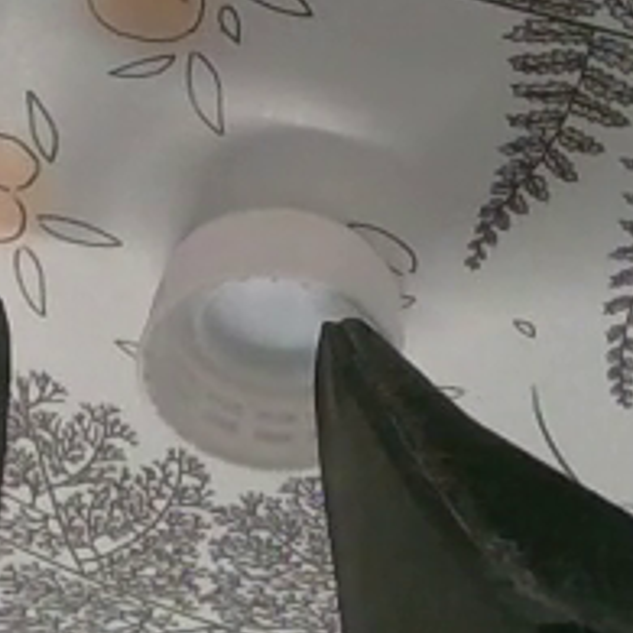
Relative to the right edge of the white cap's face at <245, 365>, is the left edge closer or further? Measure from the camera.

Further.

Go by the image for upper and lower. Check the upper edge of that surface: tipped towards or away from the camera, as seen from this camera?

Towards.

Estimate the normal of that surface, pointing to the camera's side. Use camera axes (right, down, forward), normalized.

[-0.11, 0.65, -0.75]

